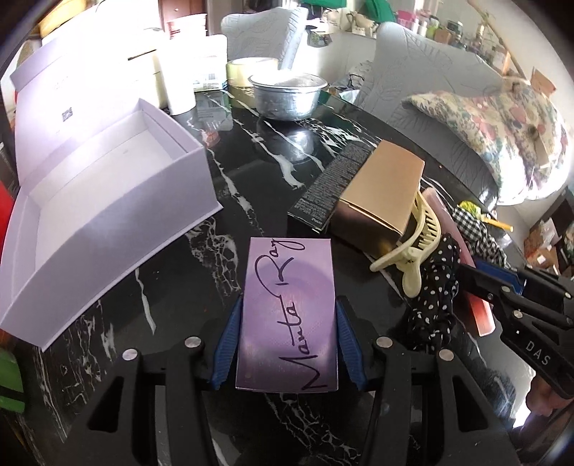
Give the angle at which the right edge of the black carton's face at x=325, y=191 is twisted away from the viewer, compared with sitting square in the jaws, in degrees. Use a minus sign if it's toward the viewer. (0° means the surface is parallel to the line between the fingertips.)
0

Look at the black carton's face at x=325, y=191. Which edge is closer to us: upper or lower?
The lower edge.

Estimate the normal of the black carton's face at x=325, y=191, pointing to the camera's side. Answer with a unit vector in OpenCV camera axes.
(0.02, -0.58, -0.81)

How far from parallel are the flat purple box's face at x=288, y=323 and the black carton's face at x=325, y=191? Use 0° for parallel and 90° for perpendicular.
2 deg.

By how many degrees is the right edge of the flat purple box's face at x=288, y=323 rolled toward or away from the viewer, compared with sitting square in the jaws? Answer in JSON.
{"direction": "toward", "degrees": 1}

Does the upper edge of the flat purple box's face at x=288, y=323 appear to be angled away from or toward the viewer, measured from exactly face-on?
Away.

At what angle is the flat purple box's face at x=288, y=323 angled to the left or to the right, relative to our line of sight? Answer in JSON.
{"direction": "right", "degrees": 1}

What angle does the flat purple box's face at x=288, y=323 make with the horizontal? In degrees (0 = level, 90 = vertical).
3 deg.

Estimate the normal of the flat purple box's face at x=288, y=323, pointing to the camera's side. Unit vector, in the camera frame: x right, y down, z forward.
(0.00, -0.55, -0.83)

